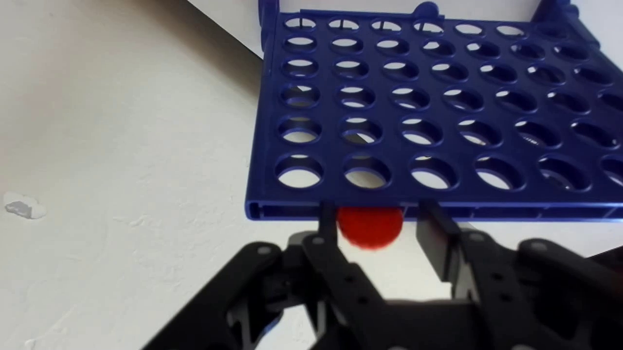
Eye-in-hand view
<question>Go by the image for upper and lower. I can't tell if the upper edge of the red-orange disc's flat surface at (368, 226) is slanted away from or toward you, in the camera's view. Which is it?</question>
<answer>Away from me</answer>
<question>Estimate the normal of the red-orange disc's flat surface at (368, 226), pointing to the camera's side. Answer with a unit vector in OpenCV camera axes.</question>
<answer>(0.05, -0.66, -0.75)</answer>
